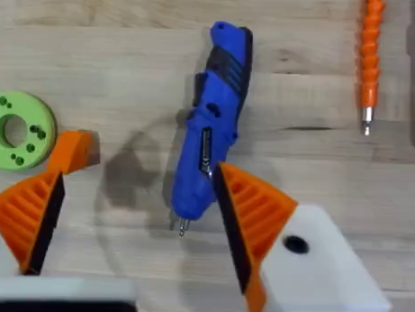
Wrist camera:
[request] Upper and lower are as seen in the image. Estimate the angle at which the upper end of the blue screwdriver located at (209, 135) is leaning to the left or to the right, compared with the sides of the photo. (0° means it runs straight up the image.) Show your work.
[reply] Ends: upper (243, 25); lower (177, 235)
Result: To the right by 17°.
